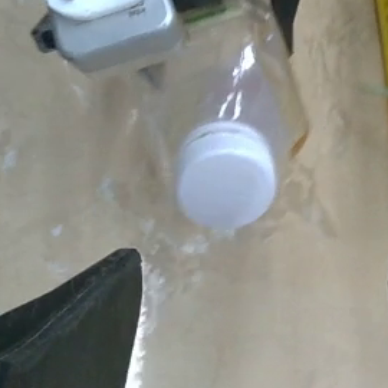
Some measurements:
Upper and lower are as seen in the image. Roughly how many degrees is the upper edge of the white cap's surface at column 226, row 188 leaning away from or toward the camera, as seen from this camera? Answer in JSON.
{"direction": "toward", "degrees": 35}
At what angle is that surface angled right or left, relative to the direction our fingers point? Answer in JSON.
{"direction": "right", "degrees": 7}
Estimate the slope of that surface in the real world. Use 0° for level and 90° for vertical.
48 deg
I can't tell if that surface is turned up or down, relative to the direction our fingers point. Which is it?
Up
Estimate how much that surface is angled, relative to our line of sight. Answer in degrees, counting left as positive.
-4
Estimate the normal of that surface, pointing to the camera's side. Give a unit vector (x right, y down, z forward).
[0.00, 0.58, -0.81]
